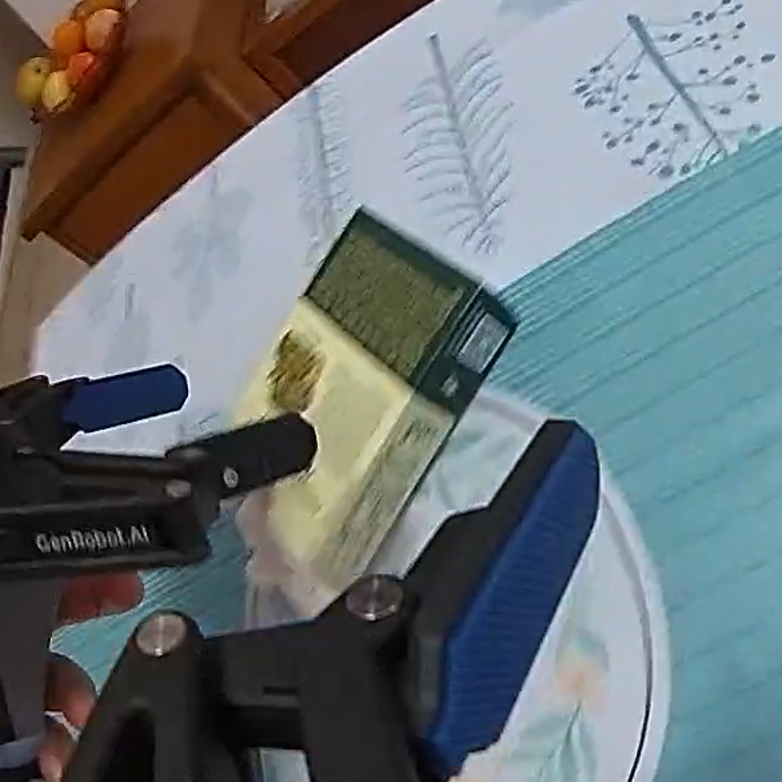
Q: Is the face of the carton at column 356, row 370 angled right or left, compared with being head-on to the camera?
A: Left
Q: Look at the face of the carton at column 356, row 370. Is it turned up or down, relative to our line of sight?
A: Up
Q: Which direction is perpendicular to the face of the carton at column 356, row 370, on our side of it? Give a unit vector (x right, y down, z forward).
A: (-0.63, -0.38, -0.68)
